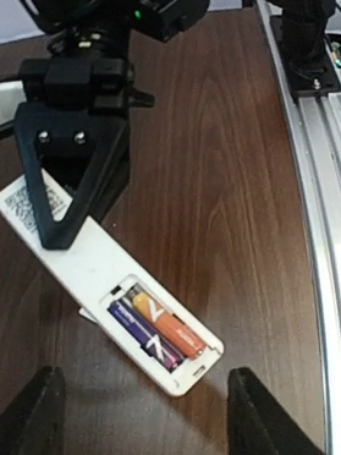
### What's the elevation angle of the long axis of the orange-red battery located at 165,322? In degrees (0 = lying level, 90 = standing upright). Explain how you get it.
Ends: left 130,290; right 200,353
Axis, right to left (right, down, forward): [-0.74, -0.61, 0.29]
Up: [-0.15, -0.52, -0.84]
Result: 11 degrees

